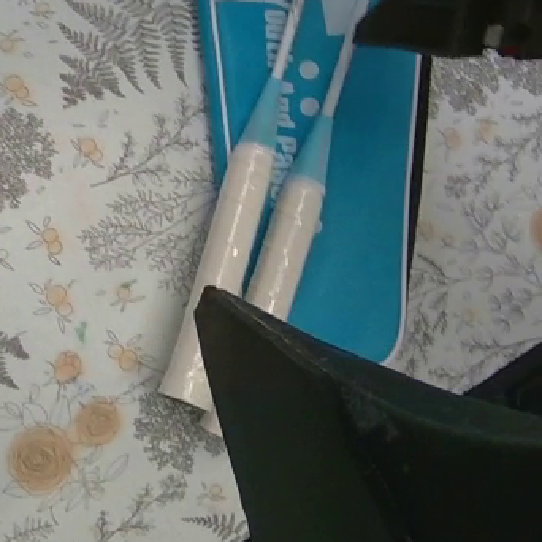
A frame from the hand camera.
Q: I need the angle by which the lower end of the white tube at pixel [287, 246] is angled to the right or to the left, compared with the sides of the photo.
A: 18 deg left
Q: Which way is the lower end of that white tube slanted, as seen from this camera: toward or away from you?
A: toward
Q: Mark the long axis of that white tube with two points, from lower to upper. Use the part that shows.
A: [265, 313] and [308, 177]
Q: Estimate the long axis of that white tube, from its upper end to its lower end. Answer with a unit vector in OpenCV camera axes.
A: [-0.29, 0.94, -0.16]
